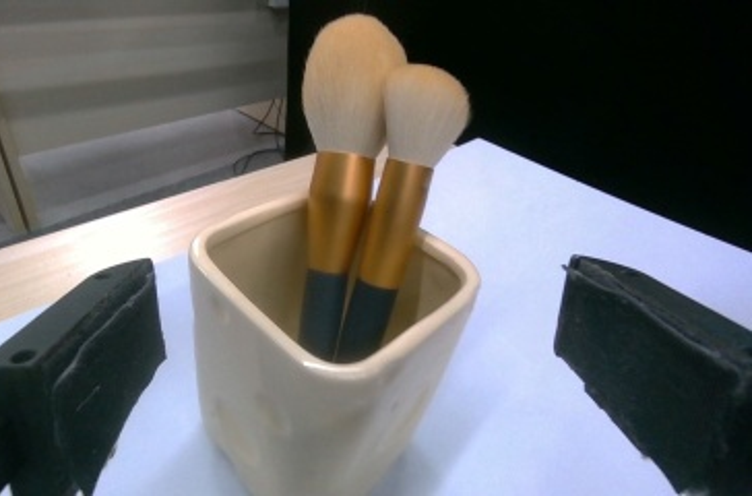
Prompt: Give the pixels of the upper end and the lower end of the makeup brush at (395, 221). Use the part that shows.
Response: (440, 68) and (352, 365)

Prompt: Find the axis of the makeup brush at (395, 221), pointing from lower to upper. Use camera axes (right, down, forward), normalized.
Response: [0.27, -0.94, -0.19]

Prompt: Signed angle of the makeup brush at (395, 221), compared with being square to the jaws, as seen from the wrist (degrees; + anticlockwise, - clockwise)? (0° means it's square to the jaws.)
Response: -14

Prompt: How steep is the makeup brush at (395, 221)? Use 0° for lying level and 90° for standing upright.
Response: 65°

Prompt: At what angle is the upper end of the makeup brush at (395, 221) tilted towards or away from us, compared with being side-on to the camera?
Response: Towards us by 8°

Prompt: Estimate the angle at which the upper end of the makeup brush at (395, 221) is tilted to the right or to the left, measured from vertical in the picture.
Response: To the right by 17°

